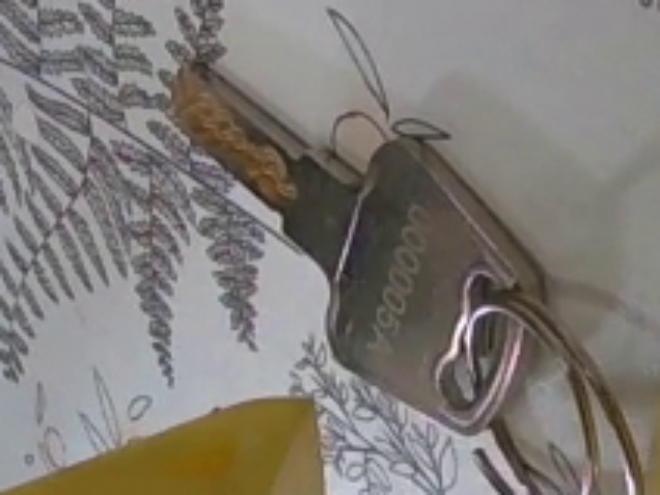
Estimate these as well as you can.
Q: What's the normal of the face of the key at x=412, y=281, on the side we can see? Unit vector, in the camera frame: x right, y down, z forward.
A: x=-0.71, y=0.22, z=-0.67
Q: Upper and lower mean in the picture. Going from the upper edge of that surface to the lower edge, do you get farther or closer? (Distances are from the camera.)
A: Farther
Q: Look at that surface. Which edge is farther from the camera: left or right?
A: The left edge
